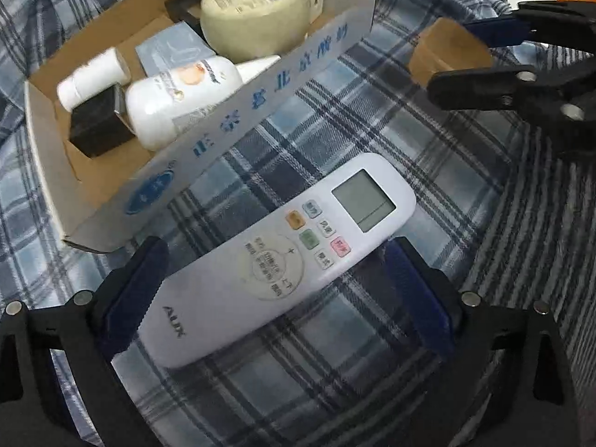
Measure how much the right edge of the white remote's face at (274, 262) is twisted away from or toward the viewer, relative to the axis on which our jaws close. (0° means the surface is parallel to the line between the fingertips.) toward the viewer by 6 degrees
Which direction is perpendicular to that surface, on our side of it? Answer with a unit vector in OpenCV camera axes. [-0.02, -0.25, -0.97]
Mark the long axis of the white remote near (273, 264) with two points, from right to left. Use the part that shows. (395, 168) and (143, 344)
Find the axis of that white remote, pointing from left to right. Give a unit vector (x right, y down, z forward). [0.80, -0.59, 0.13]
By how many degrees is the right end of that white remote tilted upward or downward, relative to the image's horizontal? upward by 35 degrees
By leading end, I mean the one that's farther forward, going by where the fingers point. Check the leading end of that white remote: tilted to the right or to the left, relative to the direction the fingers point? to the right
